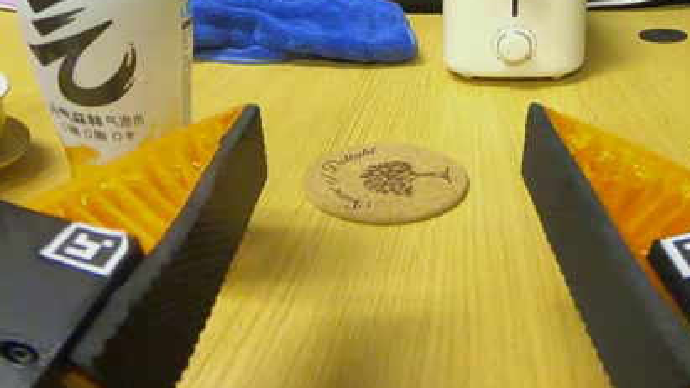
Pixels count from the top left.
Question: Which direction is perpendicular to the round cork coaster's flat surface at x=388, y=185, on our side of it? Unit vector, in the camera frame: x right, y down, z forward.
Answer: (-0.04, -0.78, -0.63)

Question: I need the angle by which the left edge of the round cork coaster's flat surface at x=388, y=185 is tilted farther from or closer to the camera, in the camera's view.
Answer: Farther from the camera by 2 degrees.

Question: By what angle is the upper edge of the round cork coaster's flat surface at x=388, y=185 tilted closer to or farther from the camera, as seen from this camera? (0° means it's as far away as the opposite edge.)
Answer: Farther from the camera by 52 degrees.

